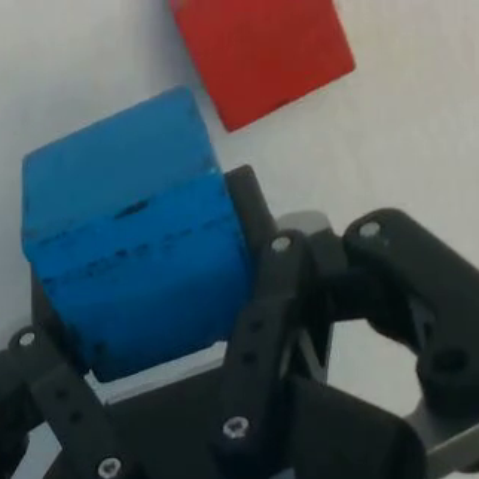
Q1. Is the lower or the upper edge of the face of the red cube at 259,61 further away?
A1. lower

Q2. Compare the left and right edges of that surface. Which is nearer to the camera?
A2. left

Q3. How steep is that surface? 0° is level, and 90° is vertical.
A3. 3 deg

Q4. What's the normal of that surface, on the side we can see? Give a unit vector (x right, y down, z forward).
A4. x=0.15, y=0.54, z=-0.83

